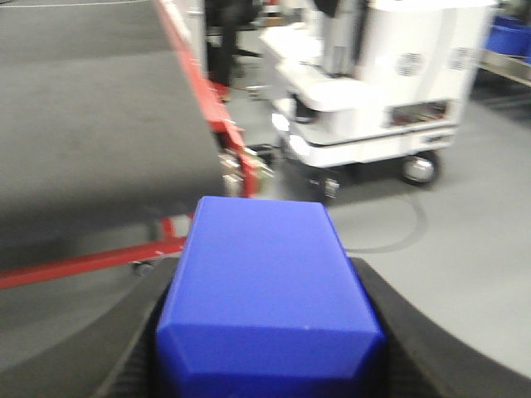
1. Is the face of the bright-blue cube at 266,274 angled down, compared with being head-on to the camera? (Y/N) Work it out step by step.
Normal (right, down, forward): x=0.07, y=-0.90, z=-0.43
Result: N
